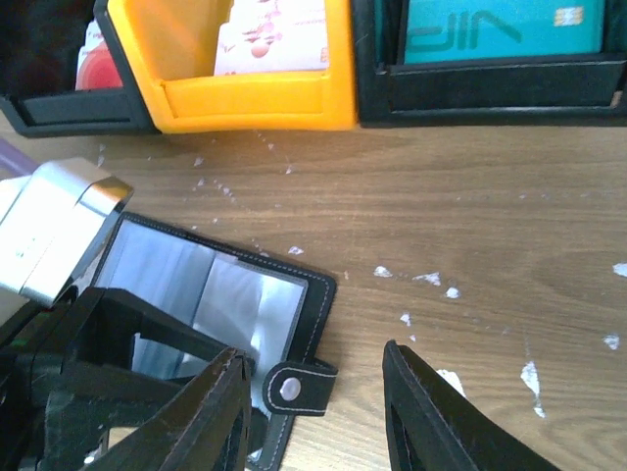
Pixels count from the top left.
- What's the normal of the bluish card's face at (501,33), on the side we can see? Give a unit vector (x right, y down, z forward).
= x=-0.28, y=-0.15, z=-0.95
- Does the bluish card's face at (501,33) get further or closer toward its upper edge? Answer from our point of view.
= Further.
